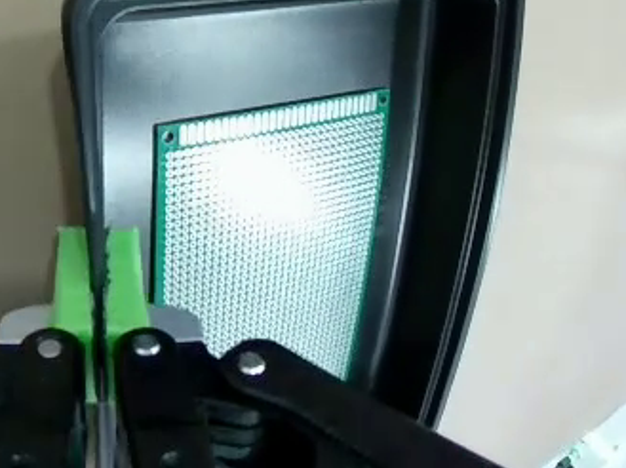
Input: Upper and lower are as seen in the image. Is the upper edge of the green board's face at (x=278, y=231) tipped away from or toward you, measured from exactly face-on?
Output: Toward
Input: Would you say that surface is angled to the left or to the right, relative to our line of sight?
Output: Right
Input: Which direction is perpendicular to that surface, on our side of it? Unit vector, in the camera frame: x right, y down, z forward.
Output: [0.55, 0.46, -0.69]
